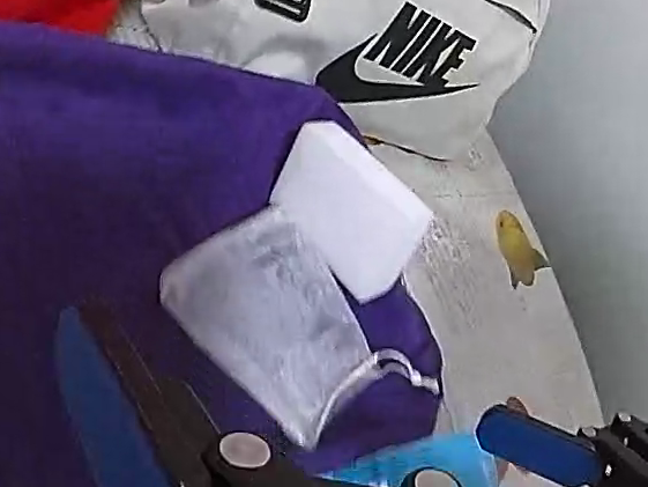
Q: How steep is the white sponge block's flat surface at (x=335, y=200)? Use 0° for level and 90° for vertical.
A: 81°
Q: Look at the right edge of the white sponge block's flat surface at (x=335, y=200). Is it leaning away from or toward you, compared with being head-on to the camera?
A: toward
